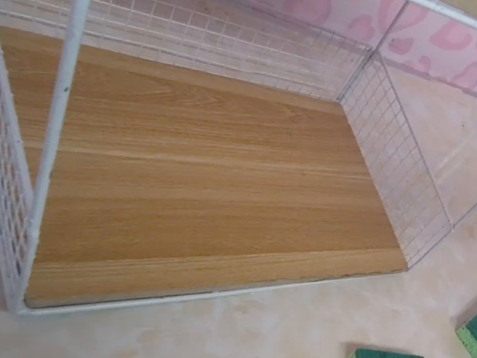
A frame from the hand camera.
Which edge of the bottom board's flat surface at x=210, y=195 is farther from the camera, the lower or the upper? the upper edge
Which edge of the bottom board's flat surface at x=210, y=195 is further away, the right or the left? the right edge
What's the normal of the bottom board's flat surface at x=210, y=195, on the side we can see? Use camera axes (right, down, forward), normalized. x=0.37, y=-0.60, z=-0.71
